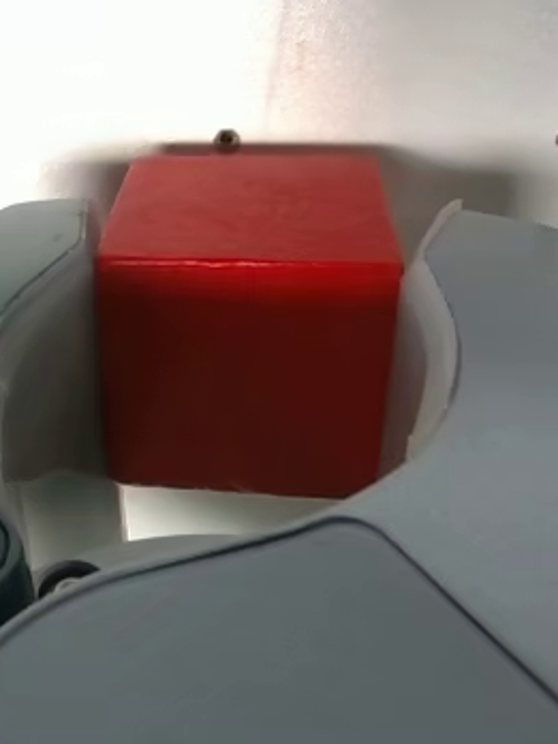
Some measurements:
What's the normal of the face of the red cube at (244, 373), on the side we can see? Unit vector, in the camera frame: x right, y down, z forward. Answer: [0.00, 0.51, -0.86]
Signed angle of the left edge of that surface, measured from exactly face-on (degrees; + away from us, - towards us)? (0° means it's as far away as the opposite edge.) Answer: 2
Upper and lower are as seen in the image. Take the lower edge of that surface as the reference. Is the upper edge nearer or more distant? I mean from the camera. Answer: nearer
